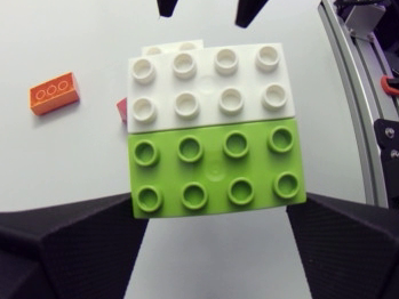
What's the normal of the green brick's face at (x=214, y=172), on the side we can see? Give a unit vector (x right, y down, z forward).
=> (-0.08, -0.09, -0.99)
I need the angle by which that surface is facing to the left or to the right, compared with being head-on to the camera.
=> 1° to the left.
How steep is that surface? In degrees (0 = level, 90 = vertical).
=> 19°.
